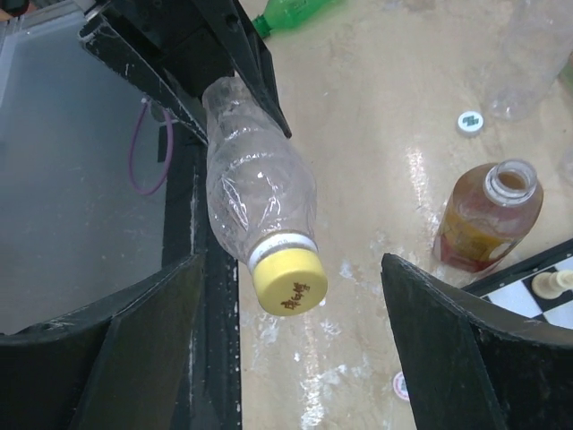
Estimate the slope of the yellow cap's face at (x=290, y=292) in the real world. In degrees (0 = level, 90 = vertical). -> 60°
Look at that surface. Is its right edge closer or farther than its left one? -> farther
